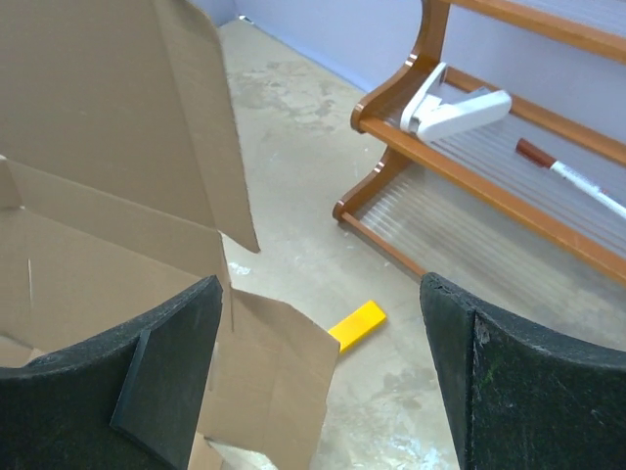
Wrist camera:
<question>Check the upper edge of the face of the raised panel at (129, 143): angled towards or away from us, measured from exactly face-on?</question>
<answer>Towards.</answer>
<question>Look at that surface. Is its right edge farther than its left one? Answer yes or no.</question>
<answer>No.</answer>
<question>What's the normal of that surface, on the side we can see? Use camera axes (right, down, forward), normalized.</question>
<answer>[-0.41, 0.62, -0.67]</answer>
